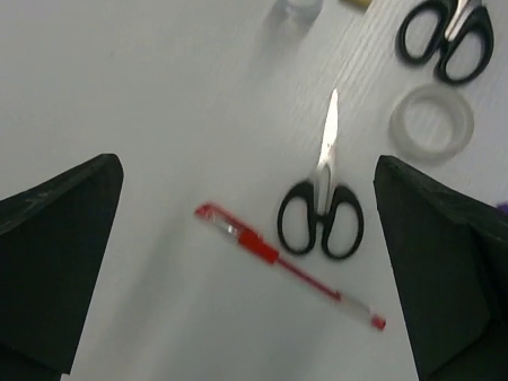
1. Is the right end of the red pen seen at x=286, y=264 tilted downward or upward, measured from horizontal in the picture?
Downward.
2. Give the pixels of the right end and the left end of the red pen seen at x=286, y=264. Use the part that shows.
x=383, y=328 and x=198, y=205
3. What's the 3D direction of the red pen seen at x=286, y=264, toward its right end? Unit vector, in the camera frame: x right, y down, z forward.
(0.84, 0.54, -0.05)
